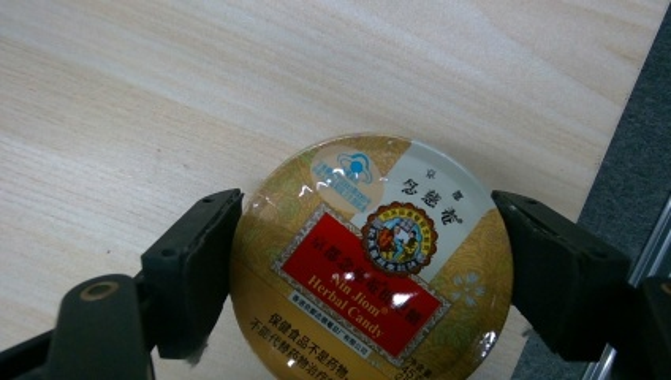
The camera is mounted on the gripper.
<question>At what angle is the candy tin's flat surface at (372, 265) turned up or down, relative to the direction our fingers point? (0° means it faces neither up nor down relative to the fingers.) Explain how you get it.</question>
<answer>Normal (right, down, forward): x=-0.02, y=0.05, z=-1.00
Fingers: x=-0.01, y=-0.31, z=0.95
Result: 15° up</answer>
